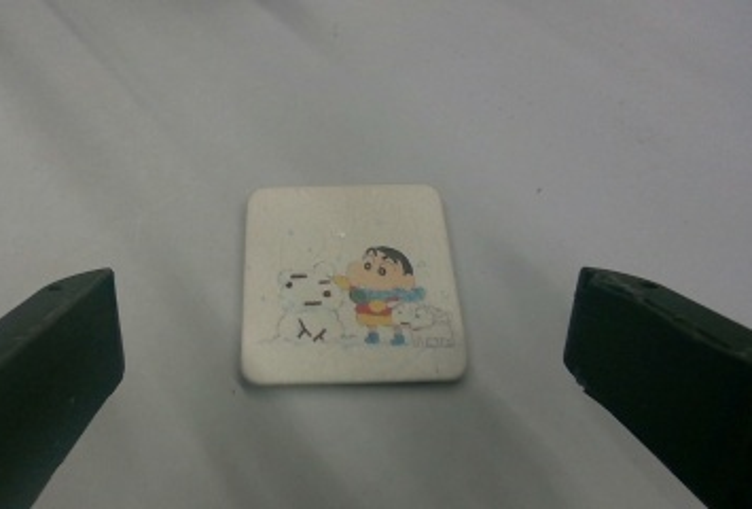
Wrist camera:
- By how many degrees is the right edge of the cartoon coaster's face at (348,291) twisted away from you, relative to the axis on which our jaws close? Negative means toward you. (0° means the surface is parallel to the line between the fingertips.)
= -2
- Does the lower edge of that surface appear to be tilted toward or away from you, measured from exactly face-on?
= Toward.
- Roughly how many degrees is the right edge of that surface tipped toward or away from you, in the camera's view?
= 4° away.
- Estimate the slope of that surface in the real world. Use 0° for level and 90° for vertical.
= 1°.
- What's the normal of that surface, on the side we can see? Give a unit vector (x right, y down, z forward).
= x=0.12, y=-0.42, z=-0.90
